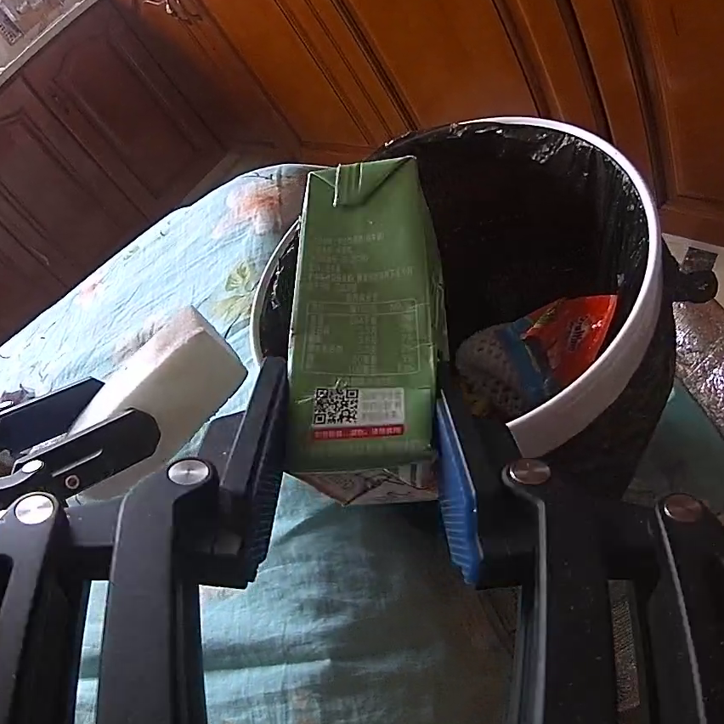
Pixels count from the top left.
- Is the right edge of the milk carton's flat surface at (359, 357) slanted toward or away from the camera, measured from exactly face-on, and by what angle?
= 4 degrees toward.
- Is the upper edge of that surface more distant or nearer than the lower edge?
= More distant.
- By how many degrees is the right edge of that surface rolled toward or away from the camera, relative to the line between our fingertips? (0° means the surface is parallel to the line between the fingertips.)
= 5 degrees toward.
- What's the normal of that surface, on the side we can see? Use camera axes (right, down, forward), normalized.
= [-0.07, -0.39, -0.92]
